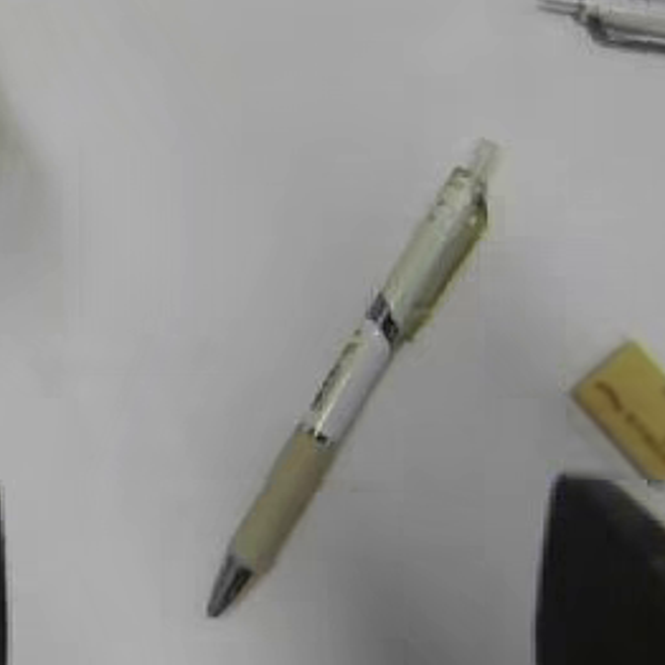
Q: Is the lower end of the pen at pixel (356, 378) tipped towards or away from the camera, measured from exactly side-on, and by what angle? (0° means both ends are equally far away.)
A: 6 deg towards
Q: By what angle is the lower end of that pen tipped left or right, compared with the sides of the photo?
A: 32 deg left
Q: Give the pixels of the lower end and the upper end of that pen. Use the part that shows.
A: (210, 616) and (499, 148)
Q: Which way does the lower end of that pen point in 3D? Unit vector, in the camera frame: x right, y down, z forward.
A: (-0.53, 0.84, -0.11)
